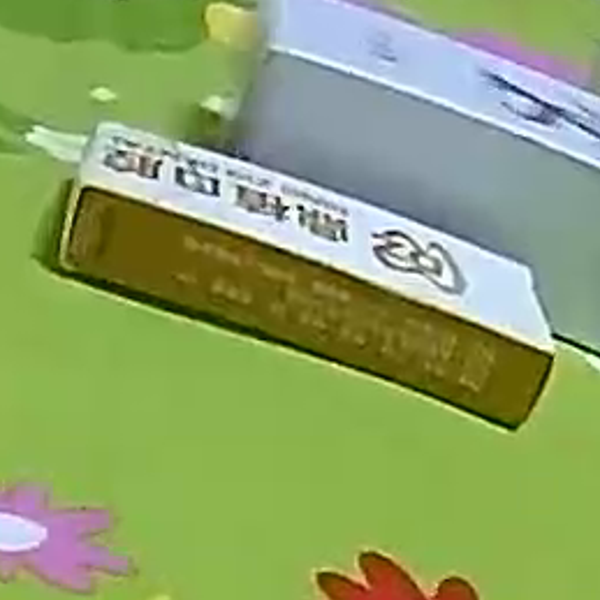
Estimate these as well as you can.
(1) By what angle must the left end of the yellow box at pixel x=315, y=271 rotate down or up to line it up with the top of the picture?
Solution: turn it 19 degrees down
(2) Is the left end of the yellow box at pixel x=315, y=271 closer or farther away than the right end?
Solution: closer
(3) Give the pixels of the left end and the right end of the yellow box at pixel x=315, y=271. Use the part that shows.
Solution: x=72, y=194 and x=552, y=362
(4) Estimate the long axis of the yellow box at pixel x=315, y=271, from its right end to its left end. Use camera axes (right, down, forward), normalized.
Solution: x=-0.94, y=-0.29, z=-0.16
